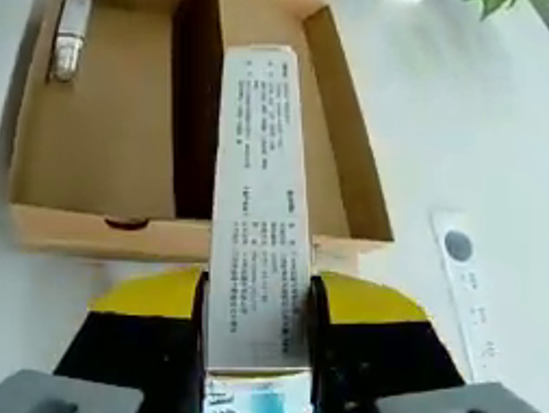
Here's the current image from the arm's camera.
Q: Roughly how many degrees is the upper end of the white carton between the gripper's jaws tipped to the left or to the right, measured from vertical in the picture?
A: Right by 1°.
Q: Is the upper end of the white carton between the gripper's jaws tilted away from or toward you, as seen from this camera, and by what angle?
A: Away by 32°.
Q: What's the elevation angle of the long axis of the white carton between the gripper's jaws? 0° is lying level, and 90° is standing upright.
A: 3°.
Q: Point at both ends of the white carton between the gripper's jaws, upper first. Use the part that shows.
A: column 261, row 46 and column 256, row 374
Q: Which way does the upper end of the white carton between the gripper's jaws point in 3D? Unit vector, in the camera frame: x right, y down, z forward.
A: (-0.01, -0.88, 0.48)
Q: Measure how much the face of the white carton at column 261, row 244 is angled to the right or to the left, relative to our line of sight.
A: Right by 3°.
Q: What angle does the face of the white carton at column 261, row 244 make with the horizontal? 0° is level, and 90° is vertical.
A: 19°.
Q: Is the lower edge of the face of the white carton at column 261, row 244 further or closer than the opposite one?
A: Closer.
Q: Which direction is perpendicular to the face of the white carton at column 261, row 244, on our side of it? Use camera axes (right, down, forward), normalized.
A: (0.08, -0.47, -0.88)
